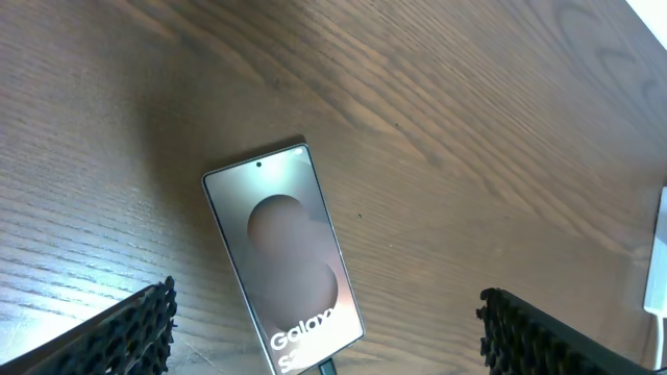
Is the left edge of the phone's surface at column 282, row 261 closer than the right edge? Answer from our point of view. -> Yes
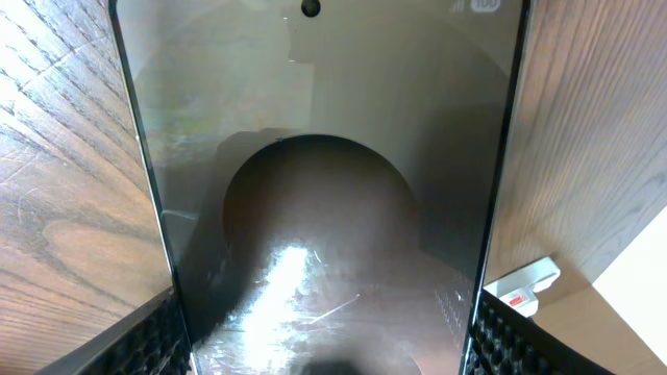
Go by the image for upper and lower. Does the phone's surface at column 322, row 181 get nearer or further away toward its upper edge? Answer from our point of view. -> Nearer
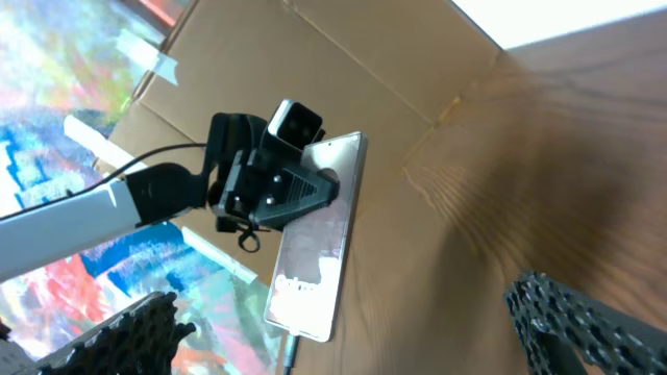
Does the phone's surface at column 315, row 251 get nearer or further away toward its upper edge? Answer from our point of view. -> Further away
